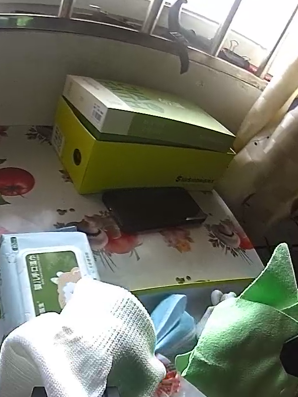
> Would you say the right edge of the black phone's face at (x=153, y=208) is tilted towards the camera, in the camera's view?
no
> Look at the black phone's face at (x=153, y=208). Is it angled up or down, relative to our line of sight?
up
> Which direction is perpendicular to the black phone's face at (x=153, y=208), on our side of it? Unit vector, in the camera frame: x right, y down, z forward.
(0.37, -0.71, -0.60)
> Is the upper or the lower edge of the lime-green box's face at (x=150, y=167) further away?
lower
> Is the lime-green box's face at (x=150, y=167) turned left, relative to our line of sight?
no
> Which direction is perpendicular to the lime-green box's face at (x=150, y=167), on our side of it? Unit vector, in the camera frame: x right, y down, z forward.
(0.44, 0.70, -0.56)
